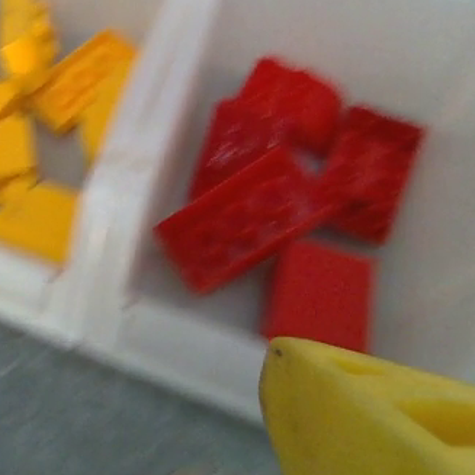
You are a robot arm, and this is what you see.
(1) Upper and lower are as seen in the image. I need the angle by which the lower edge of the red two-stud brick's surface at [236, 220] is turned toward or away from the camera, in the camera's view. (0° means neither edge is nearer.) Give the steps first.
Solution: Normal (right, down, forward): x=-0.01, y=-0.18, z=-0.98
Result: 12 degrees toward the camera
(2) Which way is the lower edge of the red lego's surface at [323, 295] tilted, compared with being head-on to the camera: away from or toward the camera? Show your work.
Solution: Normal (right, down, forward): x=0.15, y=-0.38, z=-0.91
Result: Toward the camera
